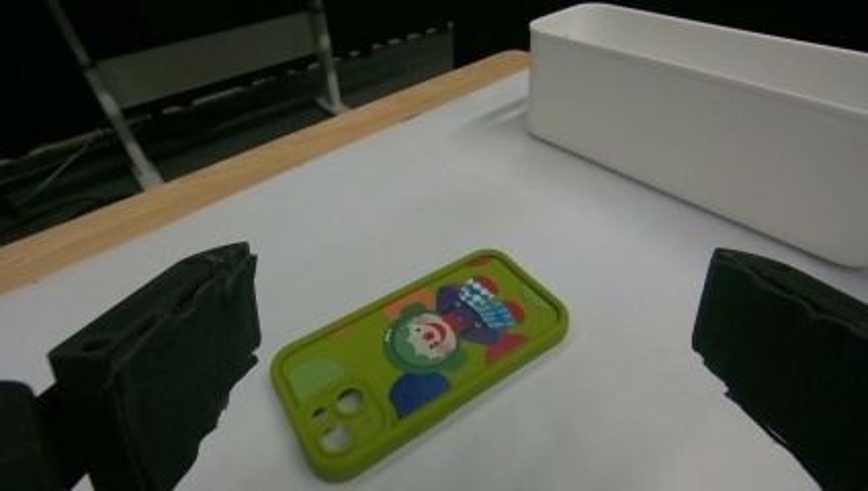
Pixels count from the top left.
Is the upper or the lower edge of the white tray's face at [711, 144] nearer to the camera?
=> upper
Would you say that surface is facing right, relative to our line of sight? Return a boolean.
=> false
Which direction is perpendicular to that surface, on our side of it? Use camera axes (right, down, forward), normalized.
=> x=-0.73, y=0.52, z=-0.44
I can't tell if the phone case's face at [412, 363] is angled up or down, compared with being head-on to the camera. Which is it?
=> up
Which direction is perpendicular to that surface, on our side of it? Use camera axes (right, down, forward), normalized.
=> x=-0.03, y=-0.74, z=-0.67
